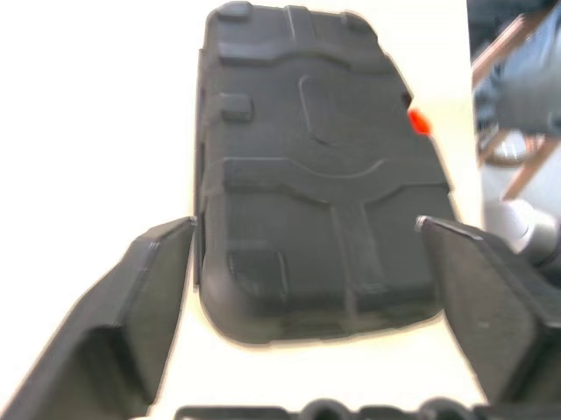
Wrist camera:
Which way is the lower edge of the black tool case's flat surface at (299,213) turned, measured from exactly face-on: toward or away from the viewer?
Toward the viewer.
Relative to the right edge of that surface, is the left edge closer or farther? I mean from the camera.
Closer.
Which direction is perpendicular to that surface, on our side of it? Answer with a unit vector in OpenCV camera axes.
x=0.16, y=-0.51, z=-0.84
